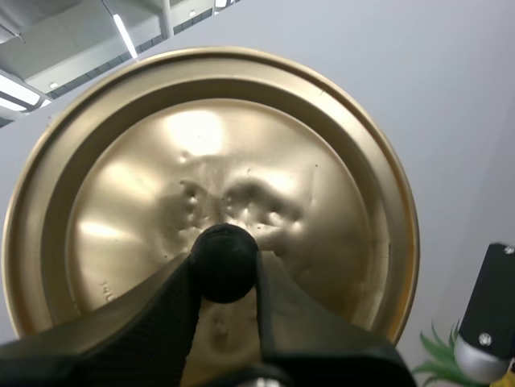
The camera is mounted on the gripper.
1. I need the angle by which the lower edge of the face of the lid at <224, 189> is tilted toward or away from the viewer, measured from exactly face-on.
Toward by 5 deg.
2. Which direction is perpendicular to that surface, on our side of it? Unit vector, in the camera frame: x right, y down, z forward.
x=0.04, y=-0.07, z=-1.00
